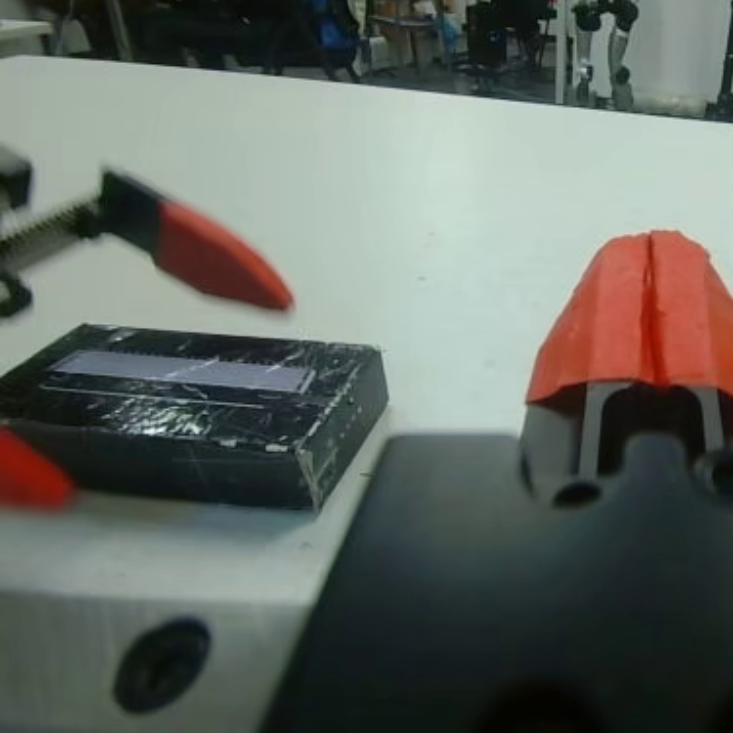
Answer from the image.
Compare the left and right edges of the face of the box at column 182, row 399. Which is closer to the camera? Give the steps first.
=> Normal (right, down, forward): (-0.19, -0.77, -0.61)
Result: Right
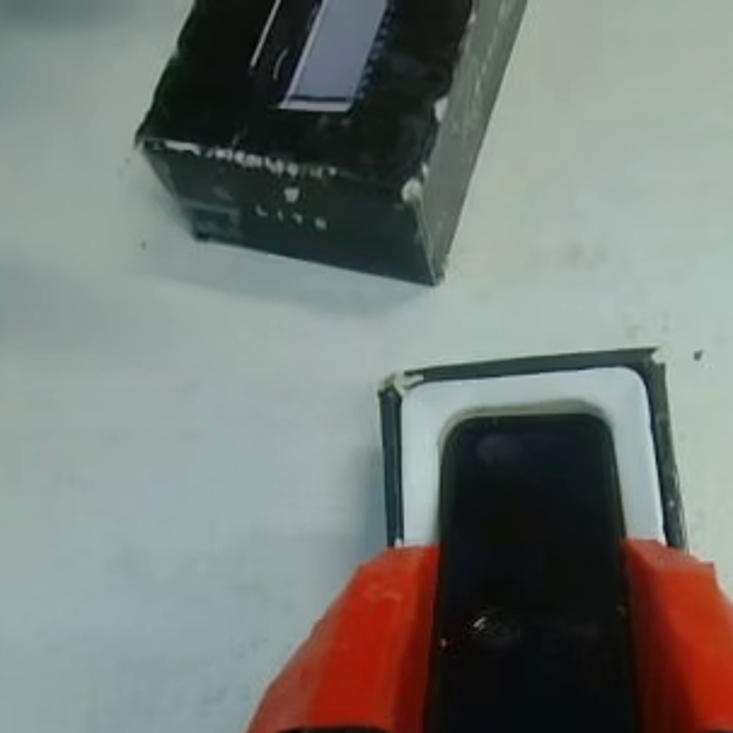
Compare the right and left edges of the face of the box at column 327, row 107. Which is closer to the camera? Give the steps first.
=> Normal (right, down, forward): (-0.27, -0.47, -0.84)
Result: Right
